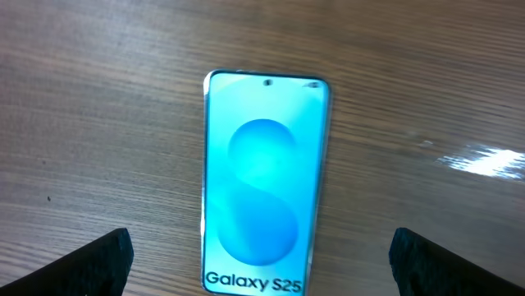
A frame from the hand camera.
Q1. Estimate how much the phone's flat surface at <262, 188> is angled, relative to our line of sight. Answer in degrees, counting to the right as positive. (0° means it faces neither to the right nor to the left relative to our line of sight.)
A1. -2

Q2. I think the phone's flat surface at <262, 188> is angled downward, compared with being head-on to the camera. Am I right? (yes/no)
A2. yes

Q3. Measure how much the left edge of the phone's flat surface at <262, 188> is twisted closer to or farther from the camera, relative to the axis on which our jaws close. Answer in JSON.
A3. {"direction": "farther", "degrees": 2}

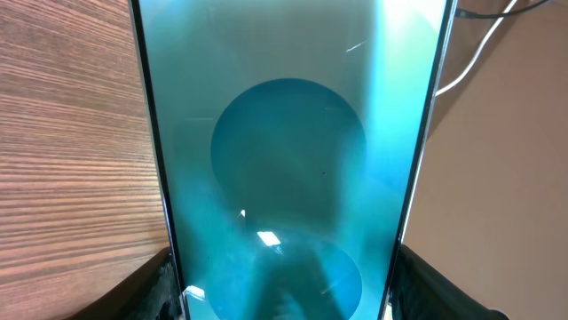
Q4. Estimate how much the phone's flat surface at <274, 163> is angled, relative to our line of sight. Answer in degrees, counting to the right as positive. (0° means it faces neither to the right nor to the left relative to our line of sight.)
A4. 1

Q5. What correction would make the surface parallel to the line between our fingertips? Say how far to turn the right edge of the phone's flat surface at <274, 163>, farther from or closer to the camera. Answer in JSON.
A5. {"turn": "closer", "degrees": 3}

